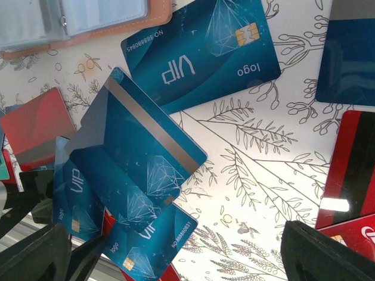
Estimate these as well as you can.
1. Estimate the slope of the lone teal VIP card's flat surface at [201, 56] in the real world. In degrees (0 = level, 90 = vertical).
1°
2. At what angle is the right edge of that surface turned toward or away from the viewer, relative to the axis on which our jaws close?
toward by 23°
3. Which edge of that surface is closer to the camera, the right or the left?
right
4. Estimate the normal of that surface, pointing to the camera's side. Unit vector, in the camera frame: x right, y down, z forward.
(-0.37, 0.24, -0.90)
